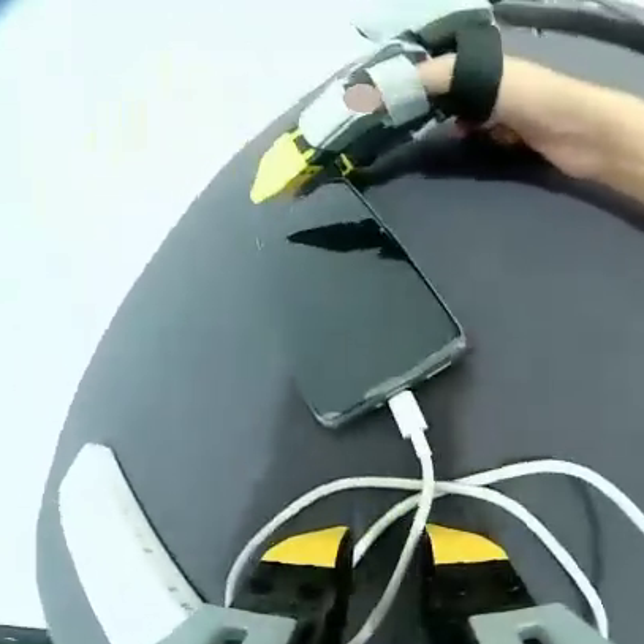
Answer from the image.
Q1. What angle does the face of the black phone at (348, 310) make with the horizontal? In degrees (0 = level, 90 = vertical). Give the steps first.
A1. Normal (right, down, forward): [-0.51, -0.48, -0.71]
Up: [-0.49, -0.48, -0.73]
Result: 2 degrees.

